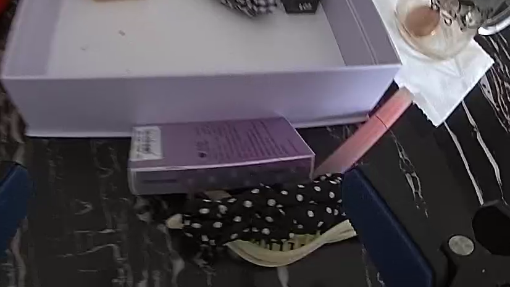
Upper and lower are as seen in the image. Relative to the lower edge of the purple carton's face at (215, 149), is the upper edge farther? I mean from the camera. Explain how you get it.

Normal (right, down, forward): x=0.05, y=-0.87, z=-0.49
Result: Yep.

